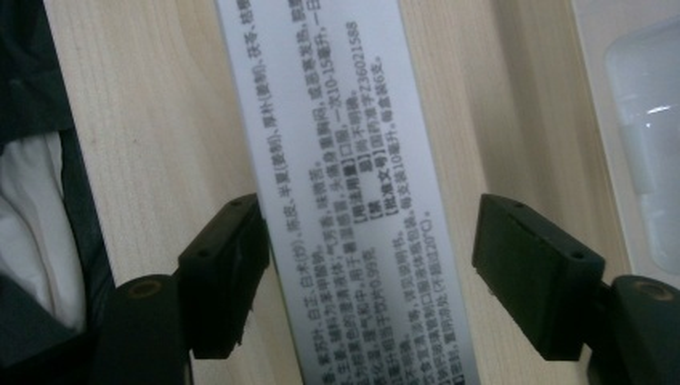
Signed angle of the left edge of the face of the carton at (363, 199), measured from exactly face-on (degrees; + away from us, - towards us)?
-8

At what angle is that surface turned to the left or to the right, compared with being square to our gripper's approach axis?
right by 4 degrees

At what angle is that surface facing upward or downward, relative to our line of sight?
down by 4 degrees

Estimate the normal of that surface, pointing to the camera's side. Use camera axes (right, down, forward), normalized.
[0.07, 0.05, -1.00]

